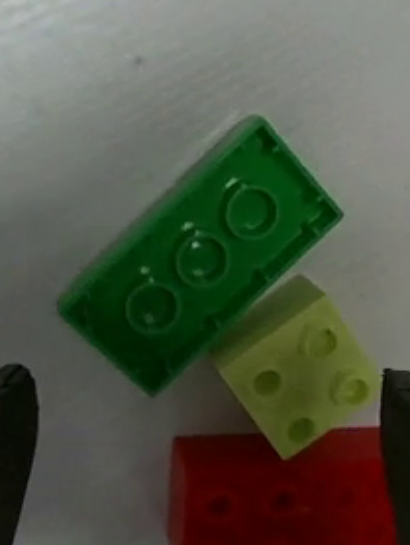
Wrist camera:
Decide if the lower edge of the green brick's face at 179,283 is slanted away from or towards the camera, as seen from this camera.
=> away
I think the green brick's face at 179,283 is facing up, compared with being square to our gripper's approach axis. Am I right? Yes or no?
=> yes
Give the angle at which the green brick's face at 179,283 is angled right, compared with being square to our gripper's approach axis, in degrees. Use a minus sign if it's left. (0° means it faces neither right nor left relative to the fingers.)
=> 22
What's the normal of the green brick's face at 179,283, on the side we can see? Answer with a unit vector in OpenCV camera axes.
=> x=0.27, y=0.23, z=-0.93
